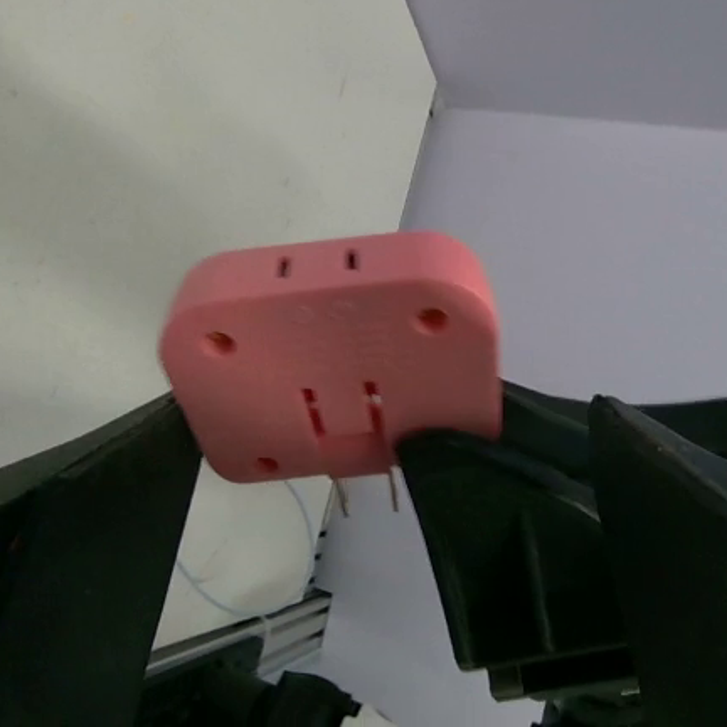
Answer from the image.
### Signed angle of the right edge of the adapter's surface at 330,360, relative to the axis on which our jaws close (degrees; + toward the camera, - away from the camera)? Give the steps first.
Normal (right, down, forward): (0.03, 0.69, -0.73)
Line between the fingertips: (1.00, 0.01, -0.10)
Result: -6

